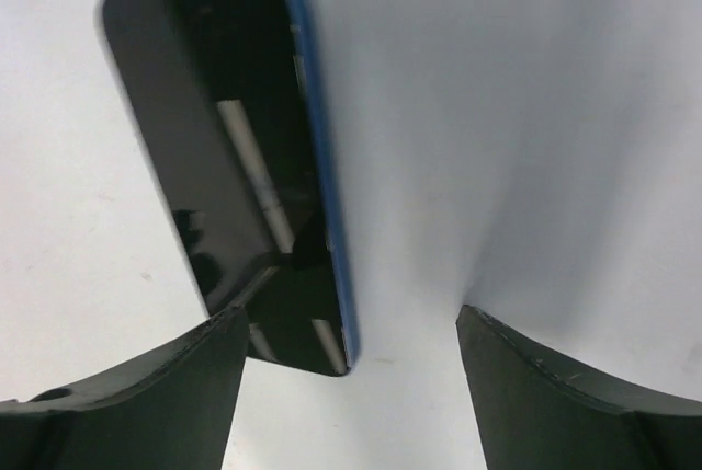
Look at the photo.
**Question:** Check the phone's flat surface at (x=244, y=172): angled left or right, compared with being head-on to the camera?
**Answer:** Left

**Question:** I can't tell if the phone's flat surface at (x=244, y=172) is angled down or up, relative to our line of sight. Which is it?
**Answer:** Down

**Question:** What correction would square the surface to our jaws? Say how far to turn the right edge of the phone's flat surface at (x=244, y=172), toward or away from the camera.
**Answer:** Turn it 21° away from the camera

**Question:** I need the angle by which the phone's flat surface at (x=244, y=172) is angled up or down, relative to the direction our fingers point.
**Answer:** 17° up

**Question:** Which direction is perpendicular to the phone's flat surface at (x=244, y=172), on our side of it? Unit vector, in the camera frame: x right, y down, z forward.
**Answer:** x=-0.37, y=0.46, z=-0.81

